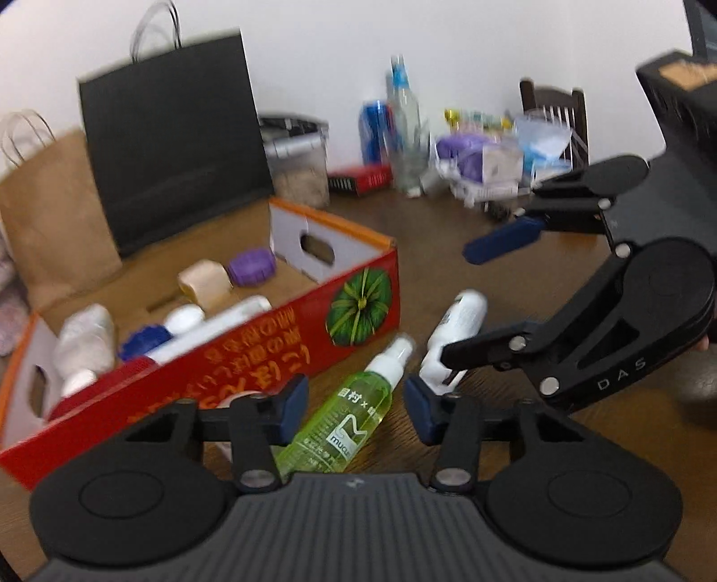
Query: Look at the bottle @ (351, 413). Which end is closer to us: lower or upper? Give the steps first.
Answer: Ends: lower (288, 483); upper (411, 339)
Axis, upper to lower (right, down, forward): [-0.56, 0.48, -0.67]
Result: Lower
